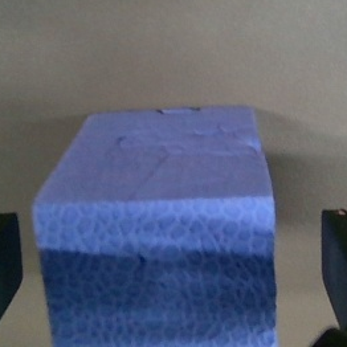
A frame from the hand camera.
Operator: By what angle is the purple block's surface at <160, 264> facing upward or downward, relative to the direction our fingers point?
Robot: 3 degrees down.
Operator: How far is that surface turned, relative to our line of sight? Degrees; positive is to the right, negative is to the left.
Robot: -6
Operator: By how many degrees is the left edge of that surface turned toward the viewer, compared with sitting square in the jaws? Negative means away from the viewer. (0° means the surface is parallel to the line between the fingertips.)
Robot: -1
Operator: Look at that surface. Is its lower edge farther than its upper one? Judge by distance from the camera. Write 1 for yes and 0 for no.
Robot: 1
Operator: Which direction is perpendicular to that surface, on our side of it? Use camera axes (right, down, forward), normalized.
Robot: (-0.07, 0.42, -0.91)
